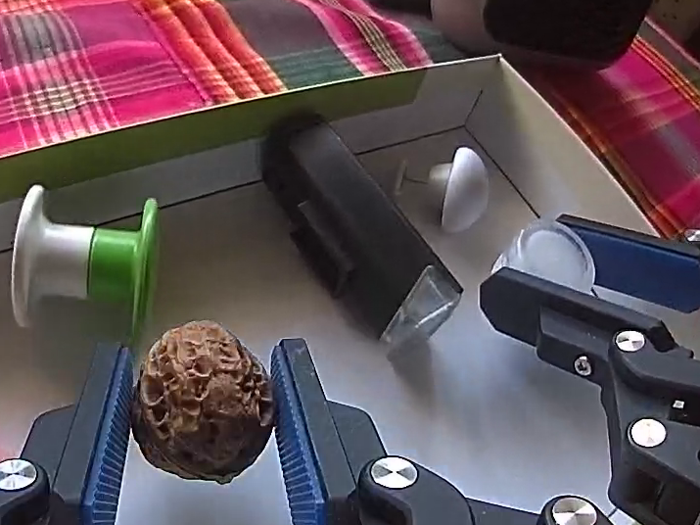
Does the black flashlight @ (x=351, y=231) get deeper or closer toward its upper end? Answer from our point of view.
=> Deeper
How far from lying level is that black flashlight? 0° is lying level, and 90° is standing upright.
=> 4 deg
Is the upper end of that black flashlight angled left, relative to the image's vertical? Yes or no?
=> Yes
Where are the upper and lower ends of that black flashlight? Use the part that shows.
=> (x=274, y=124) and (x=425, y=340)
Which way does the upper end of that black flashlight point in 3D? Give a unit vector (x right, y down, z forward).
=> x=-0.55, y=-0.79, z=0.27
